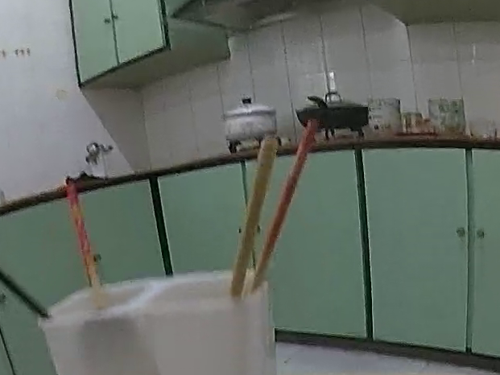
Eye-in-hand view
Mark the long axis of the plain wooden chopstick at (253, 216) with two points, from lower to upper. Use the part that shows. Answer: (234, 297) and (272, 136)
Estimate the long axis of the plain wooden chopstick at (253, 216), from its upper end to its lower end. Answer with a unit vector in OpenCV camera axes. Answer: x=-0.18, y=0.86, z=0.48
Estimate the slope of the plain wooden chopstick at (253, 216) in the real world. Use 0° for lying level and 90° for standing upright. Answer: 57 degrees.
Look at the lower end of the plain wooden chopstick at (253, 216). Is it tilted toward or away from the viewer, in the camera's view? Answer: Away.
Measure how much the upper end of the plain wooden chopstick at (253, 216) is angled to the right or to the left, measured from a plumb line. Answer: 19 degrees right.
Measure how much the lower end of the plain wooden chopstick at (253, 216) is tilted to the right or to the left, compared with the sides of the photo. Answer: 13 degrees left.
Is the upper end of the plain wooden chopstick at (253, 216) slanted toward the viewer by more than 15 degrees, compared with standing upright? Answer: Yep.
